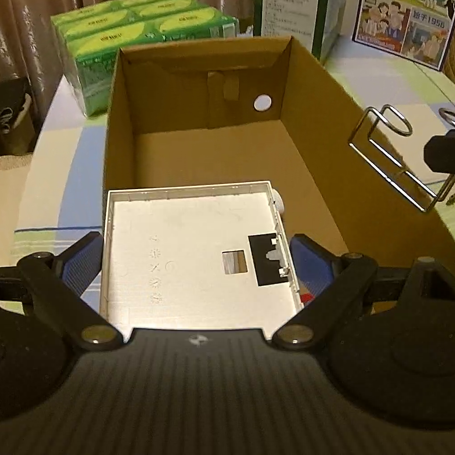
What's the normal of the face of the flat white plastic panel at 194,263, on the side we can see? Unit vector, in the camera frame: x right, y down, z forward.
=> (0.02, -0.50, -0.86)
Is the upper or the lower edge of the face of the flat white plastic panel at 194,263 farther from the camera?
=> Upper
